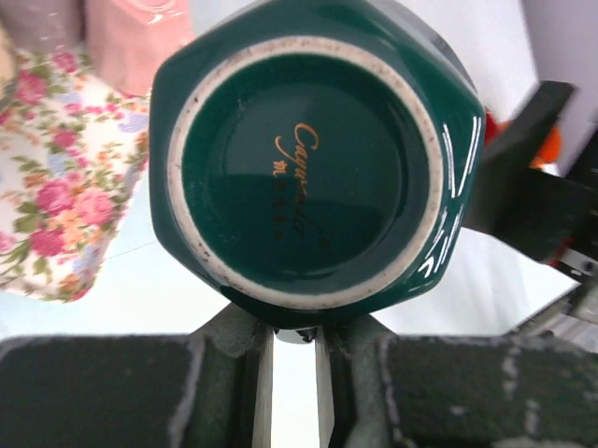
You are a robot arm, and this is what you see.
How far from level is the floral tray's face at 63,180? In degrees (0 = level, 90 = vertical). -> 0°
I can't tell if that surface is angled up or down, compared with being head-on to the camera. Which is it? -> up
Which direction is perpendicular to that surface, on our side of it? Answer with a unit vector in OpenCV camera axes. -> (0.48, -0.07, -0.87)
